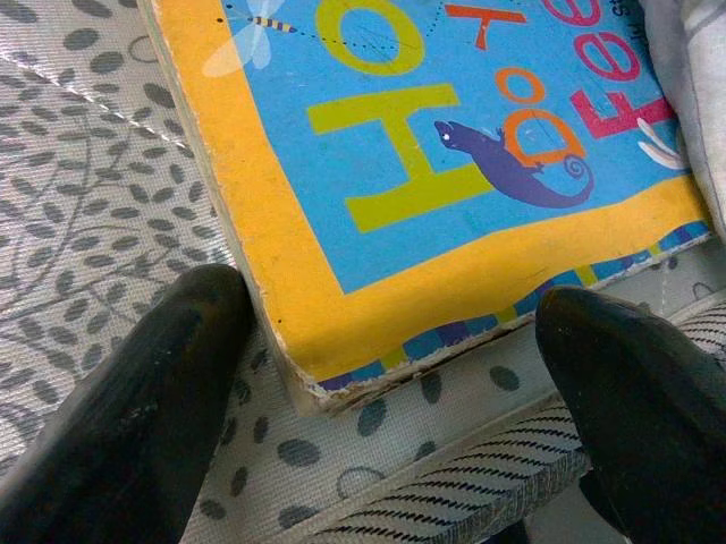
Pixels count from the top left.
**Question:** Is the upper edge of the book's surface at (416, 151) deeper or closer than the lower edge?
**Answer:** deeper

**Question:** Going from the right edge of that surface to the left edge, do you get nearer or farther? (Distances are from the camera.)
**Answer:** nearer

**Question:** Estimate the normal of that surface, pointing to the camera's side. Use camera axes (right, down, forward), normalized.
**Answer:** [0.36, -0.32, -0.88]

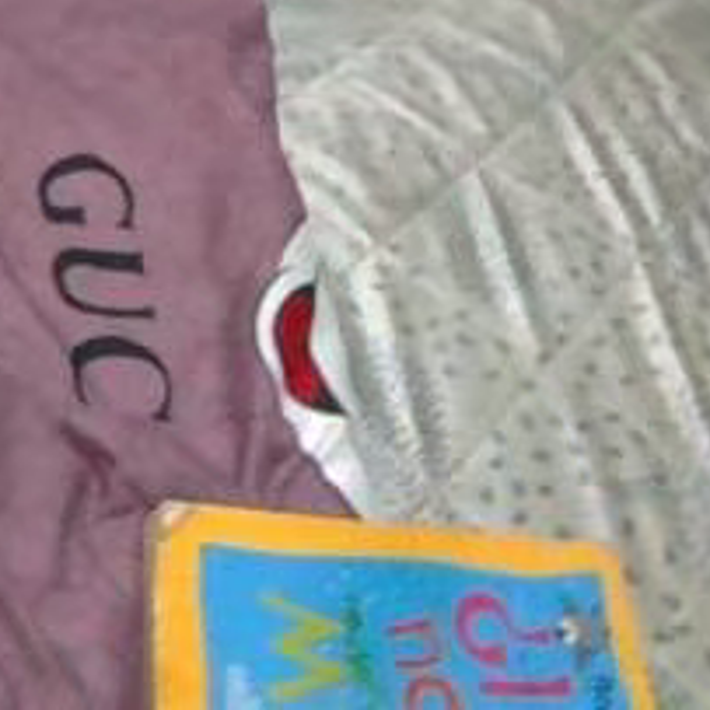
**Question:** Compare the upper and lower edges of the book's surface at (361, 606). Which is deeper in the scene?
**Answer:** the upper edge

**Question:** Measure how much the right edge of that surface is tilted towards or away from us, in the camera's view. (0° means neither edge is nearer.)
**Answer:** 28° away from us

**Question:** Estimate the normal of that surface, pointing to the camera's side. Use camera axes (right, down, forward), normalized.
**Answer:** [0.43, -0.49, -0.76]

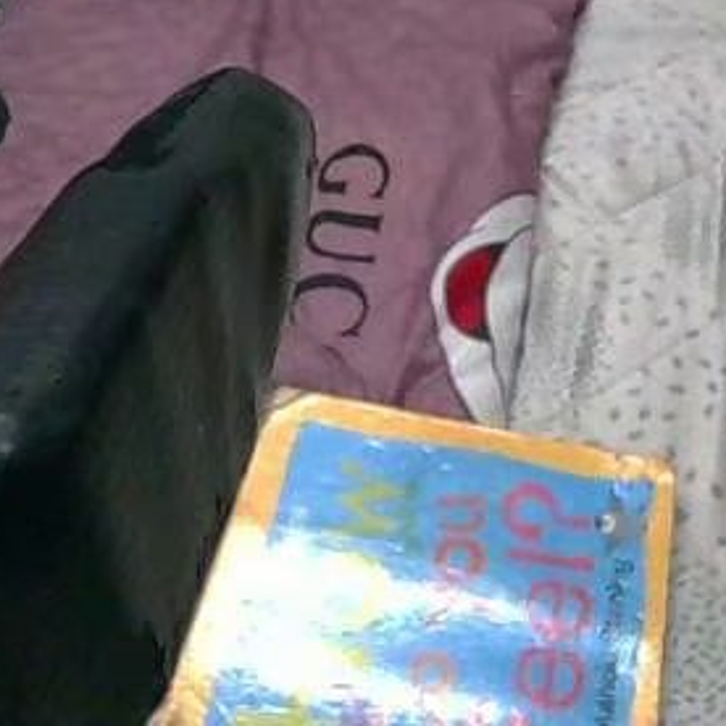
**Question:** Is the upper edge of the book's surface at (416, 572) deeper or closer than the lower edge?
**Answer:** deeper

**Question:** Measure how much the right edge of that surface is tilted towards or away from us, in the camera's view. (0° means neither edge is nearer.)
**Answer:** 0°

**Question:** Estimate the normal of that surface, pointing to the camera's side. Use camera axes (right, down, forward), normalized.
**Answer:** [-0.03, -0.45, -0.89]

